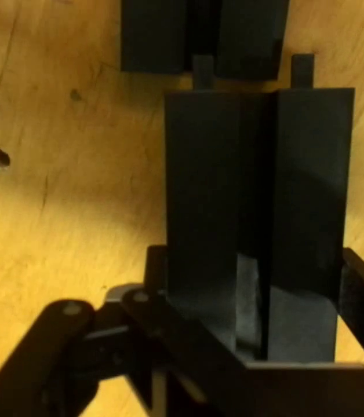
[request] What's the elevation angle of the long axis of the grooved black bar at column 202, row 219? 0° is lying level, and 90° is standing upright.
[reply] 12°.
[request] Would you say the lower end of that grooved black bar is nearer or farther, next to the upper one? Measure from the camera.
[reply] Farther.
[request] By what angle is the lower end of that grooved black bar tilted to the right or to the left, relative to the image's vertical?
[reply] To the right by 1°.
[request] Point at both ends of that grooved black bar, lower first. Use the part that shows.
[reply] column 204, row 348 and column 201, row 91
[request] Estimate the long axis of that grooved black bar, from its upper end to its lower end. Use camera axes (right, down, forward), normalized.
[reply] (0.02, 0.98, 0.21)
